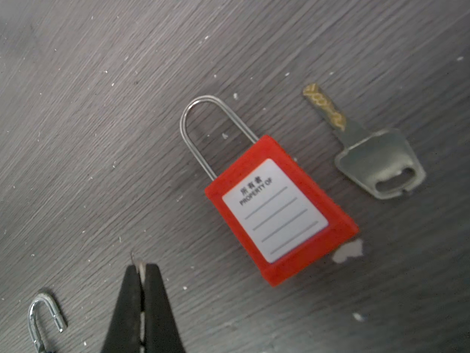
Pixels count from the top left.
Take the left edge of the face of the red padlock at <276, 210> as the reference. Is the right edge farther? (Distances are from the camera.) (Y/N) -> N
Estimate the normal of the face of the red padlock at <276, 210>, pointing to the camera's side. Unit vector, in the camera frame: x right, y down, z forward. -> (-0.30, -0.02, -0.95)
